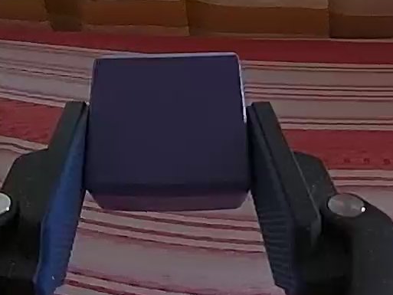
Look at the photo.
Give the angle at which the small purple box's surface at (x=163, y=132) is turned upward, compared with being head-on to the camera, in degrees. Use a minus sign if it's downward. 25
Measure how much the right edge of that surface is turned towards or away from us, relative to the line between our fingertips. Towards by 2°
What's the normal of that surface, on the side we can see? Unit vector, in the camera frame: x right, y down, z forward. (0.03, -0.40, -0.92)
